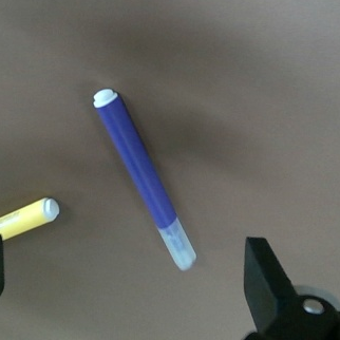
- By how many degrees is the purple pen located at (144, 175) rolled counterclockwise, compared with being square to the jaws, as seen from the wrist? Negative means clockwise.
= 23
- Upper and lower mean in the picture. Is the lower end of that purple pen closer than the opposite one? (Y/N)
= N
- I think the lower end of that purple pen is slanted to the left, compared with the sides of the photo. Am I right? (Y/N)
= N
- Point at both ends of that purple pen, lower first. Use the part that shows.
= (190, 267) and (102, 90)
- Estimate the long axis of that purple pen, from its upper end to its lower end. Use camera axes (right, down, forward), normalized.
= (0.37, 0.79, 0.48)
